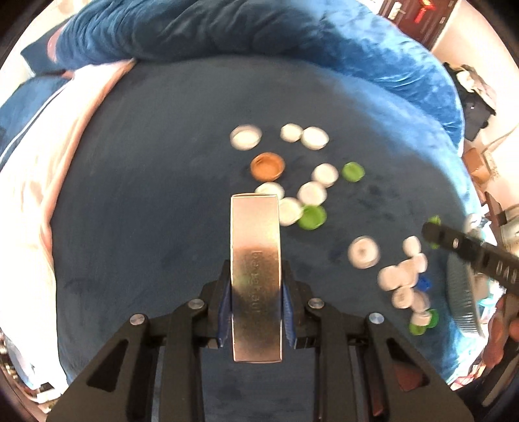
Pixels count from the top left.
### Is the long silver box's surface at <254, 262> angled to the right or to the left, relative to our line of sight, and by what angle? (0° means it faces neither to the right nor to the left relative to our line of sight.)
right by 1 degree

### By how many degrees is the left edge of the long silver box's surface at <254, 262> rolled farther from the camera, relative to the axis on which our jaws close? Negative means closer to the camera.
-2

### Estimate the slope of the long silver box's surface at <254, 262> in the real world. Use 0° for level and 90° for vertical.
9 degrees

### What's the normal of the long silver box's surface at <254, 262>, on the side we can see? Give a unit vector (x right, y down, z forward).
[0.04, -0.31, -0.95]

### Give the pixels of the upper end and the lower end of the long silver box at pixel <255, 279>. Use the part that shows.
<253, 193> and <257, 363>

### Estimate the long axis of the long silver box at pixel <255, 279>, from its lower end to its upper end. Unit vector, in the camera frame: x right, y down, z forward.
[-0.02, -0.96, 0.29]

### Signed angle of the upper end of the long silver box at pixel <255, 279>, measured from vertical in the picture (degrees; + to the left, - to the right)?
1

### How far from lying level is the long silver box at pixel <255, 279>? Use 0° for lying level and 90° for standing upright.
8 degrees

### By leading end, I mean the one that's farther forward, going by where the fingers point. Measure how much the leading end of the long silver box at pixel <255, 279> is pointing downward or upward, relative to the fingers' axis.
up by 59 degrees

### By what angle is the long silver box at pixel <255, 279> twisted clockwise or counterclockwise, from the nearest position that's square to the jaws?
CCW by 2 degrees

